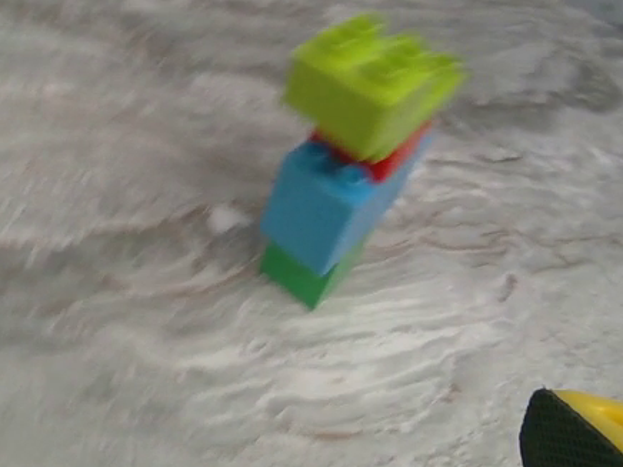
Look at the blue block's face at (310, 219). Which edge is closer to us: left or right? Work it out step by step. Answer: Normal (right, down, forward): (-0.51, 0.49, -0.71)
Result: right
